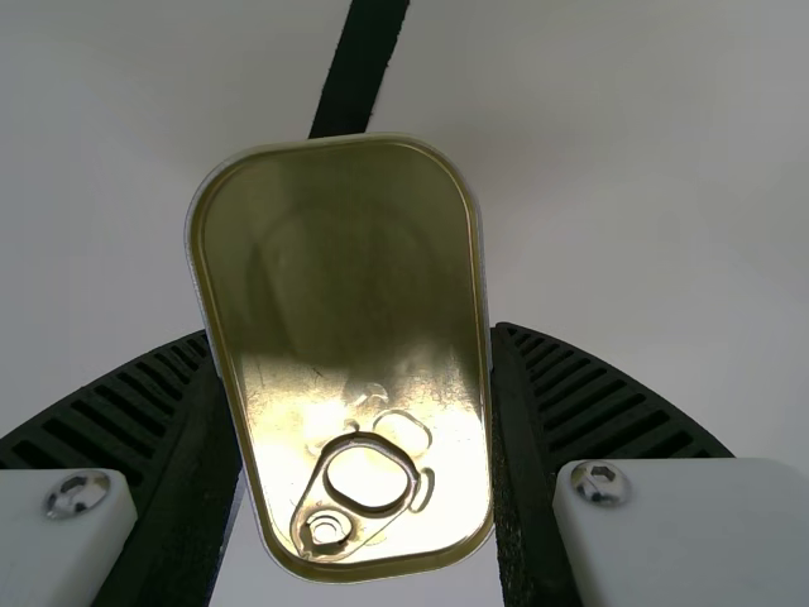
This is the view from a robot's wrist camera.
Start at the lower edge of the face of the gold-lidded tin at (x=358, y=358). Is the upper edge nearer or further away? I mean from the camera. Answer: Nearer.
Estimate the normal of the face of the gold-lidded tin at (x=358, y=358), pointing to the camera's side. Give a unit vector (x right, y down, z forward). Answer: (0.10, 0.14, -0.99)
